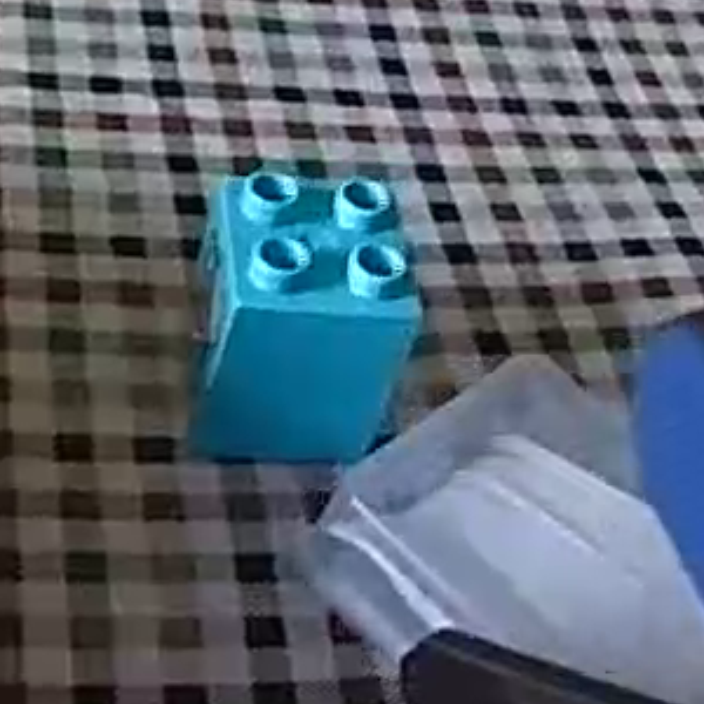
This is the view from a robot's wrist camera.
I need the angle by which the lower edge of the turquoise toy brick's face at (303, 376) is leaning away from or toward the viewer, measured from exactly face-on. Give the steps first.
Normal (right, down, forward): (0.11, 0.72, -0.68)
Result: 48° away

